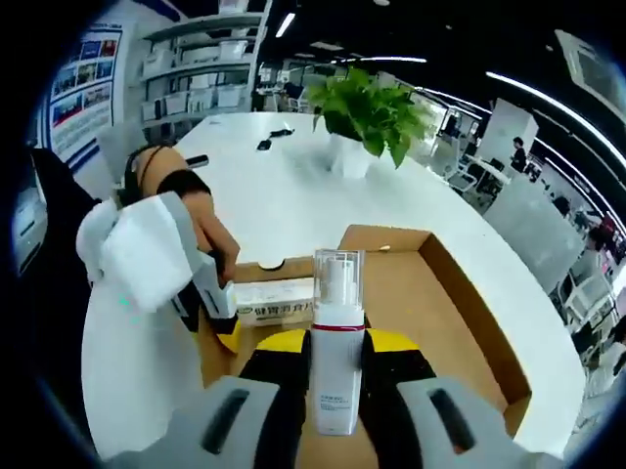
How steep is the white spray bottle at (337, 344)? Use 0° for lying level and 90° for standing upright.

36 degrees.

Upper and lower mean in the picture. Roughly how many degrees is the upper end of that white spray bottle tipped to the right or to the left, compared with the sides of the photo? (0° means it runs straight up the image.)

To the right by 1 degree.

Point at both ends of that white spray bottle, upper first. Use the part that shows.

(337, 250) and (335, 435)

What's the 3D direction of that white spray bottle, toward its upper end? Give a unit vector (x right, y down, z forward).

x=0.02, y=-0.98, z=0.21

